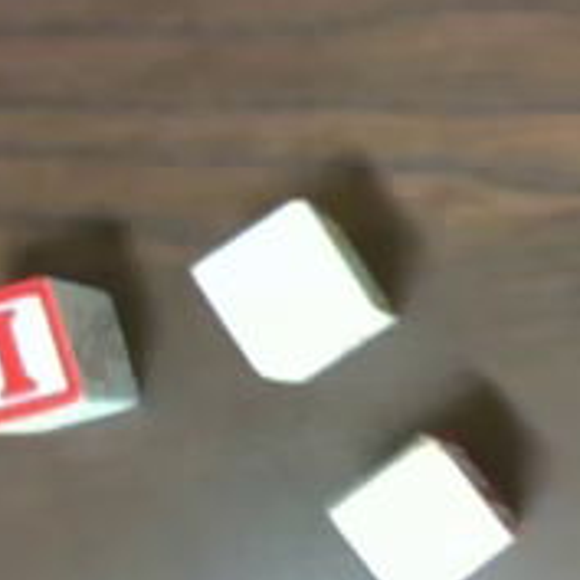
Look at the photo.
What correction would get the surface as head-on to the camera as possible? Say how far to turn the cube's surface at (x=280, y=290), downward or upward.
turn it 6° downward

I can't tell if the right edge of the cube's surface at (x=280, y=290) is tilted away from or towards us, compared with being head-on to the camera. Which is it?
towards us

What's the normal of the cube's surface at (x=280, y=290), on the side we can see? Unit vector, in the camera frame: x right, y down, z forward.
x=-0.29, y=-0.11, z=-0.95

